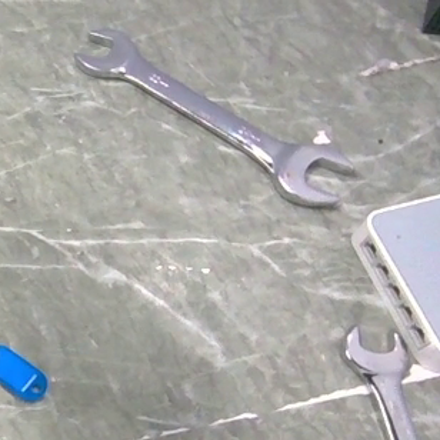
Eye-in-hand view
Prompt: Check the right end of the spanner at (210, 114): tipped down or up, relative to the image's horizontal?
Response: down

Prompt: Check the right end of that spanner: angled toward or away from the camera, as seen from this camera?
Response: toward the camera

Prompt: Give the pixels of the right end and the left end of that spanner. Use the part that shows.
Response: (344, 196) and (84, 39)

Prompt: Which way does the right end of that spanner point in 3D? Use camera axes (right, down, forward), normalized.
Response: (0.79, 0.59, -0.18)

